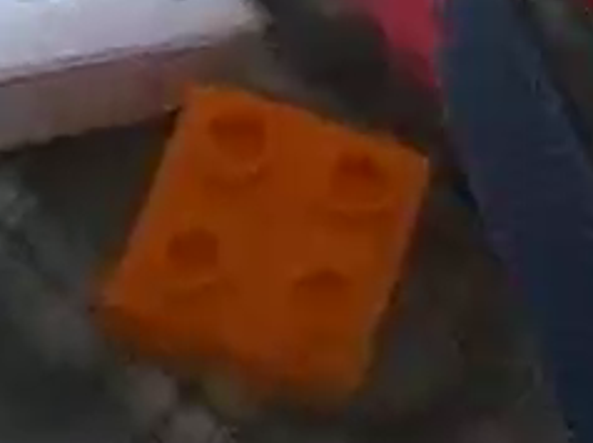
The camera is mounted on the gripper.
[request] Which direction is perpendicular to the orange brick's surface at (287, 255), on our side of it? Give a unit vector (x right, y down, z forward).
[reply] x=0.18, y=-0.26, z=-0.95
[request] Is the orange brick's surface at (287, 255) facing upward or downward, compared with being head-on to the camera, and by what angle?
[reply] 14 degrees up
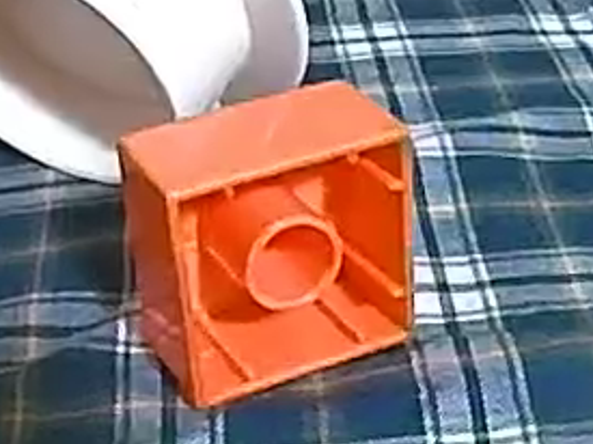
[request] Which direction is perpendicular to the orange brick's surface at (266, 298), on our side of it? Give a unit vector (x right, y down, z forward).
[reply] x=0.42, y=0.39, z=-0.82
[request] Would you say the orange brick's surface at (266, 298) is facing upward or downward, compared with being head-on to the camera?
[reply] Down
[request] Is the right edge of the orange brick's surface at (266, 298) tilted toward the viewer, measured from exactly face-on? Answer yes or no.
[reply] No
